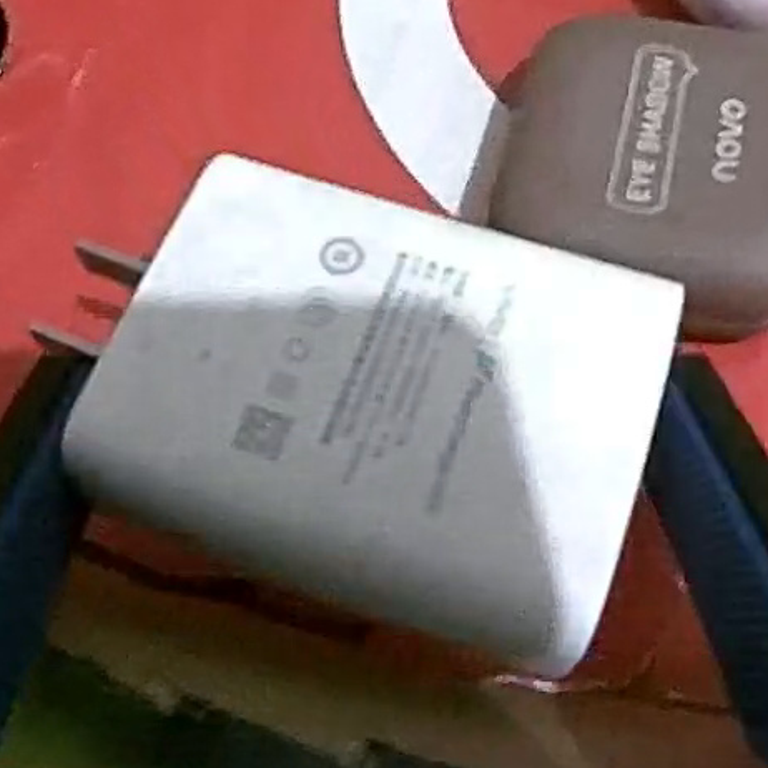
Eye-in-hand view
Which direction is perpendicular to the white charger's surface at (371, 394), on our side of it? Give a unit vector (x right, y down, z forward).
x=-0.05, y=-0.37, z=-0.93
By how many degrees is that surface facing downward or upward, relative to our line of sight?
21° up.
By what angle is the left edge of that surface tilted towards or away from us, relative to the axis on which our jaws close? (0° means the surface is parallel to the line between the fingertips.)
4° away.
